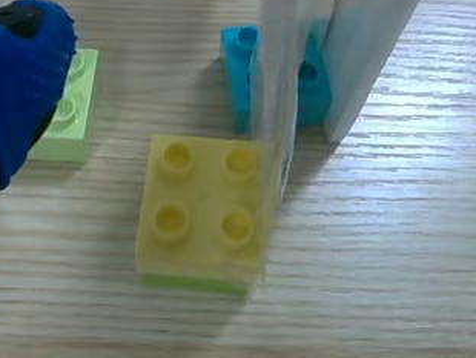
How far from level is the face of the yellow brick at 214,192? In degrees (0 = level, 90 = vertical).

4°

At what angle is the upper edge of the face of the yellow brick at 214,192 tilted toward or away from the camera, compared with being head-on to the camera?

away by 18°

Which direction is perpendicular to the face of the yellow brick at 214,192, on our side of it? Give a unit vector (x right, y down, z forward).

x=0.03, y=-0.33, z=-0.94

